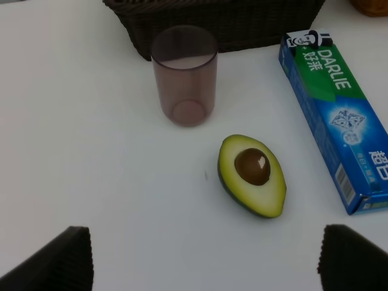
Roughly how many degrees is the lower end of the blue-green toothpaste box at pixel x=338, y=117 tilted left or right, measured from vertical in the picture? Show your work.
Ends: lower x=379, y=210; upper x=299, y=27
Result: Right by 24 deg
